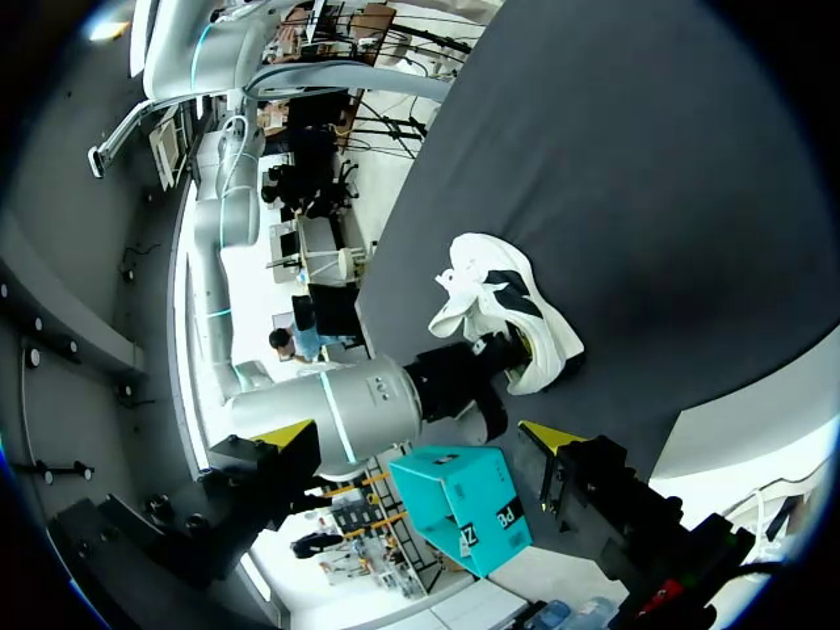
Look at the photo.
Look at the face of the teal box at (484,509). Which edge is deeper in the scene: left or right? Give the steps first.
Normal (right, down, forward): (0.38, -0.41, -0.83)
Result: the right edge
